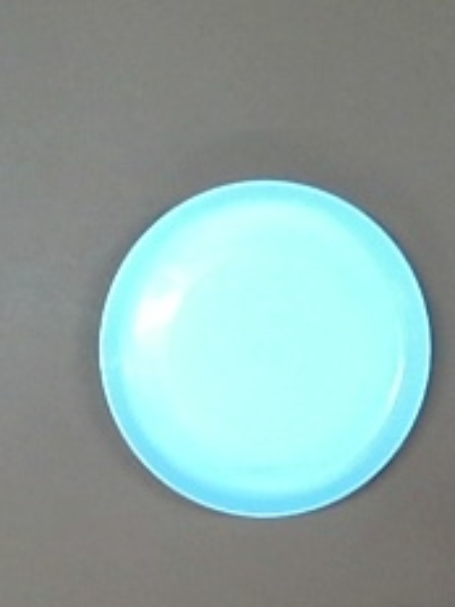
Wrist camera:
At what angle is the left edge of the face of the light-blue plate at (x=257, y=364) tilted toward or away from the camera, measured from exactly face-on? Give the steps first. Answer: Normal (right, down, forward): (-0.05, -0.06, -1.00)
Result: 1° away from the camera
